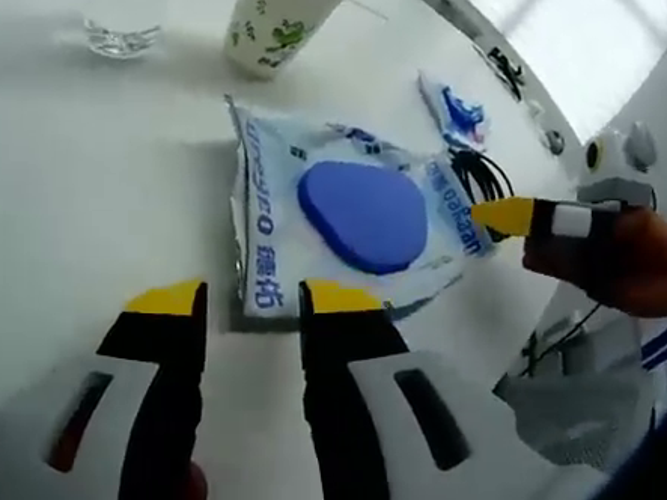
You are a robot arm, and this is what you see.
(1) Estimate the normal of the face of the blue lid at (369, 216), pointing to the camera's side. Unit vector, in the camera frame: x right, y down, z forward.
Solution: [0.58, -0.35, -0.74]
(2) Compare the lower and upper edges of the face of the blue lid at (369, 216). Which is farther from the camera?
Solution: Upper
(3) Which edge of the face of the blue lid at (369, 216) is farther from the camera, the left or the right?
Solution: Right
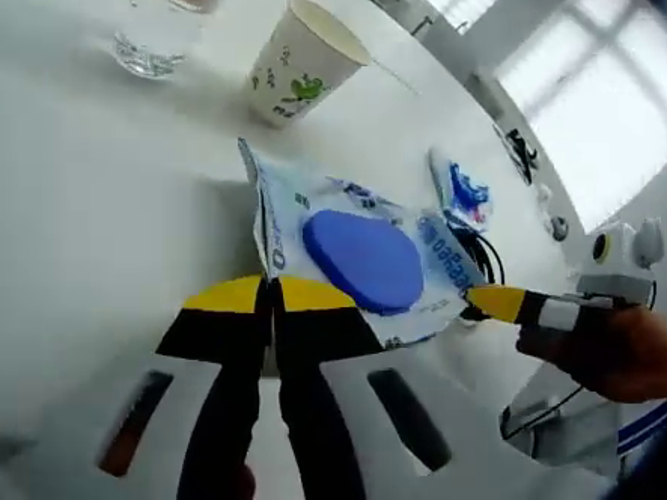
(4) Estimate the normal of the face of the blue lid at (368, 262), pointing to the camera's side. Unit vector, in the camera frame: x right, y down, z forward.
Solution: [0.65, -0.42, -0.64]
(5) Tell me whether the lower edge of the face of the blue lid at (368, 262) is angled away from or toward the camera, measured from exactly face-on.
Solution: Toward
